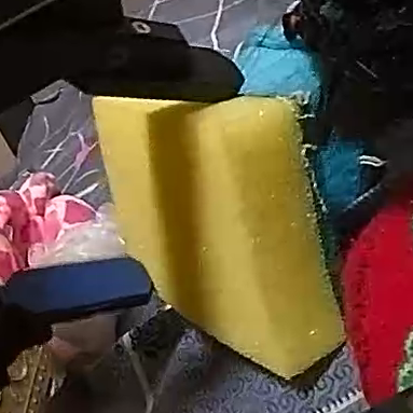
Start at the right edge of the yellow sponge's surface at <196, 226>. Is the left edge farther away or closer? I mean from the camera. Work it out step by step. Normal (right, down, forward): [-0.84, 0.30, -0.45]
Result: Farther away.
